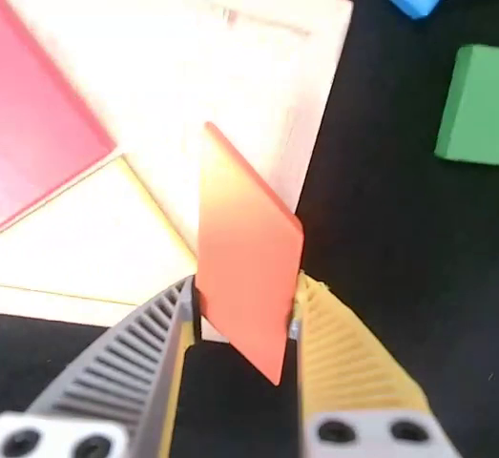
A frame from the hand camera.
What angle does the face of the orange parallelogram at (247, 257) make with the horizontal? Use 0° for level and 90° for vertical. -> 32 degrees
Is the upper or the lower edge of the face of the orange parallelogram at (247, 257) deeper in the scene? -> Lower
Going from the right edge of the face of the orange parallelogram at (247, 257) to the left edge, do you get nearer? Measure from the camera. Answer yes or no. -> No
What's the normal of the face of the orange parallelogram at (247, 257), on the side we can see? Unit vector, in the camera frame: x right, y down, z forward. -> (-0.40, 0.35, -0.85)
